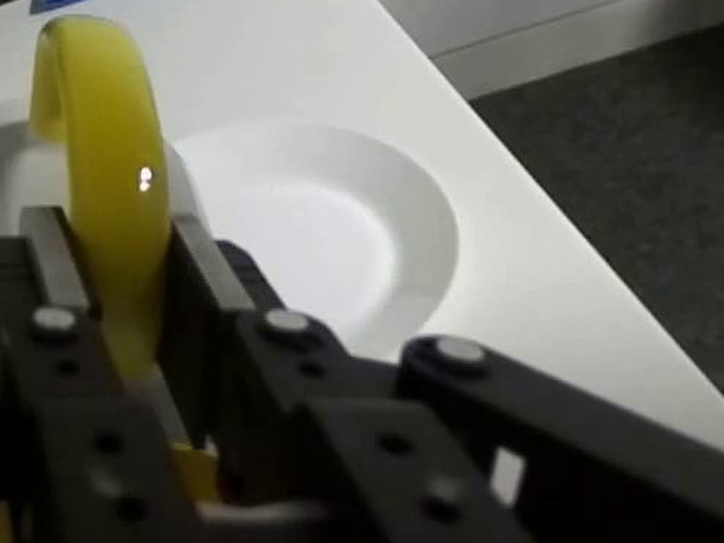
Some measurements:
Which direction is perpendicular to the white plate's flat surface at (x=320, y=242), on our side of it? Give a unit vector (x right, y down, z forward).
[-0.08, -0.67, -0.74]
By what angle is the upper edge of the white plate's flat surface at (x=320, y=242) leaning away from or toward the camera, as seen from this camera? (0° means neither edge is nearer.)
44° away
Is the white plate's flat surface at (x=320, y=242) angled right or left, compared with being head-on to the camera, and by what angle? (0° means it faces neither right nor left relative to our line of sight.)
8° left
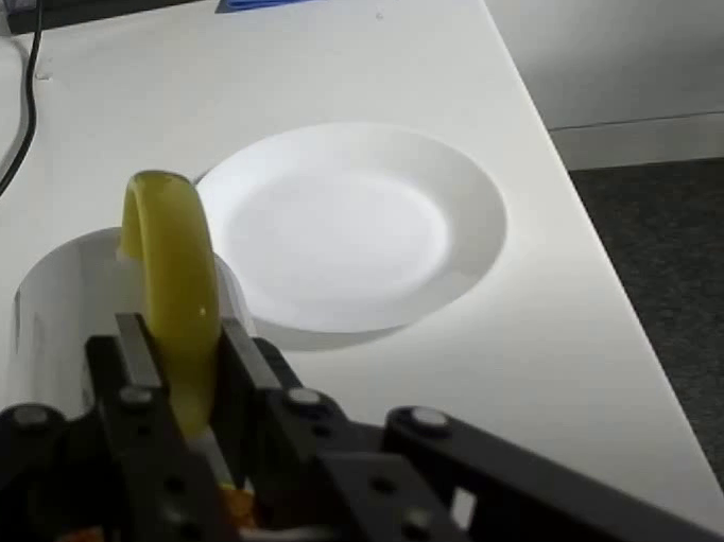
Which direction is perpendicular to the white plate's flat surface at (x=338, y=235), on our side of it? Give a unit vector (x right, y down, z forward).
[0.03, -0.68, -0.73]
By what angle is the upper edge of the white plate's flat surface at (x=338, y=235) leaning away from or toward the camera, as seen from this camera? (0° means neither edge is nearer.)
46° away
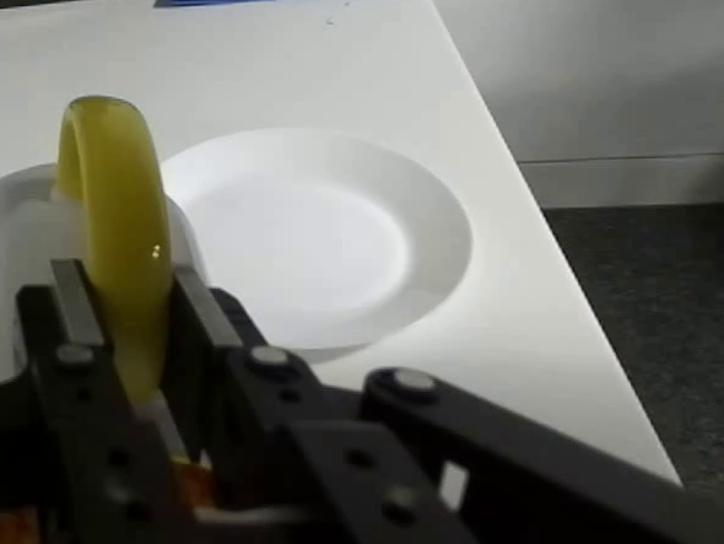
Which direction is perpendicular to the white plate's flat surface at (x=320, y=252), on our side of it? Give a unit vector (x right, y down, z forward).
[0.10, -0.72, -0.69]
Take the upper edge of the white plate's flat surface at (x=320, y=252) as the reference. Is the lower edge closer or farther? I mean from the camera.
closer
